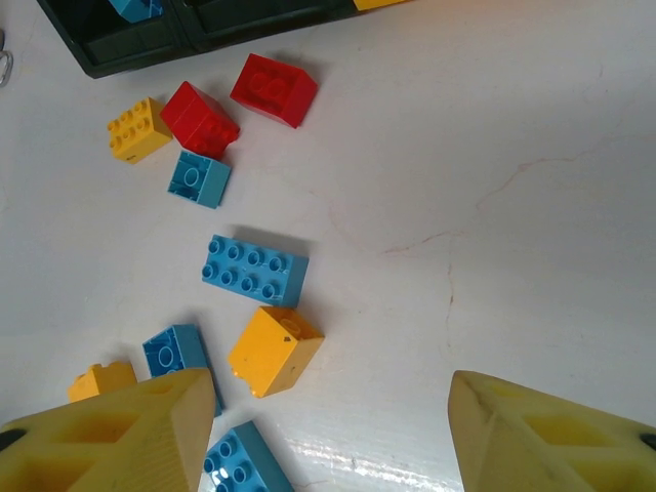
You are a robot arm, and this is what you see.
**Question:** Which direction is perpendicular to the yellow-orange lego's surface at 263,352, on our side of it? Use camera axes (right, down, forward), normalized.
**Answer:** (-0.44, -0.14, -0.89)

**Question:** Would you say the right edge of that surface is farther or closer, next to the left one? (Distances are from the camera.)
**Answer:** Closer

